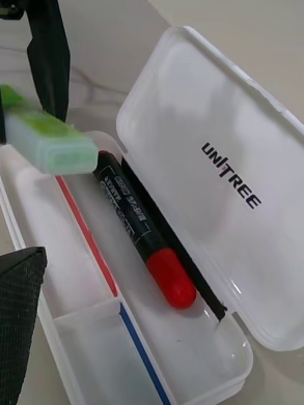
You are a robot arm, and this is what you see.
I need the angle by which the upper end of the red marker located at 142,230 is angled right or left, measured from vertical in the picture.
30° left
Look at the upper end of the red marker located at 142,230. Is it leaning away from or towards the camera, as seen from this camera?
Away
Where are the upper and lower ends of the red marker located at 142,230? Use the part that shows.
97,153 and 188,307
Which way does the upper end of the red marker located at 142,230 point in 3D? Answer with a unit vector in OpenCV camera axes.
(-0.45, -0.72, 0.53)
